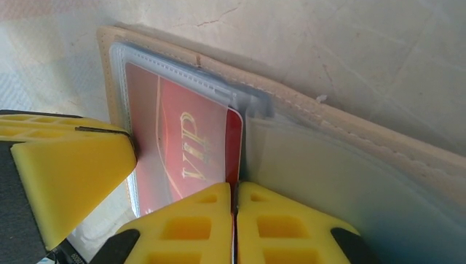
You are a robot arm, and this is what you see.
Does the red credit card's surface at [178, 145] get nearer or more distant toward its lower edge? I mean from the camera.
More distant
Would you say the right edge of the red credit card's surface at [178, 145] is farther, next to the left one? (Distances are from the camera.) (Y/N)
N
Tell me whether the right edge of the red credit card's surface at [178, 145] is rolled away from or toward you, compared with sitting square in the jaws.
Toward me
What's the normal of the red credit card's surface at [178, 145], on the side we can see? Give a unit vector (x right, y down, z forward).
x=-0.64, y=0.36, z=-0.68
